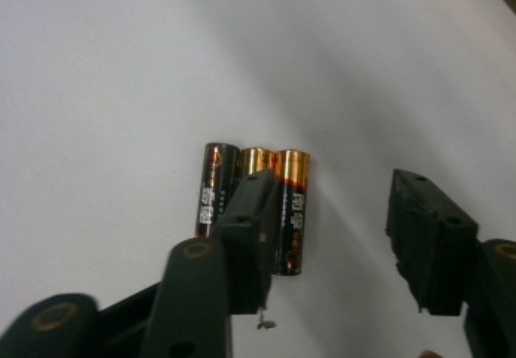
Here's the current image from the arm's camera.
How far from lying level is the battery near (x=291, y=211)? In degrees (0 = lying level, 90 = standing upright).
3°
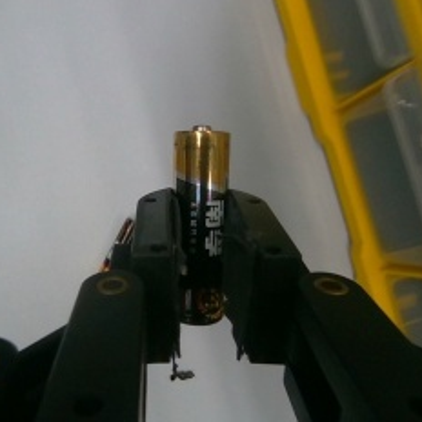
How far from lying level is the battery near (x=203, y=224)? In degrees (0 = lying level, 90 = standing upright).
7°
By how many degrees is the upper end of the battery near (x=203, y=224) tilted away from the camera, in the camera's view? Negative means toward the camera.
-4
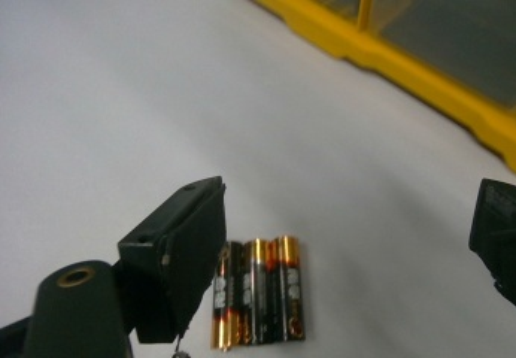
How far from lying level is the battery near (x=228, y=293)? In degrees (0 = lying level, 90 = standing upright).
3°
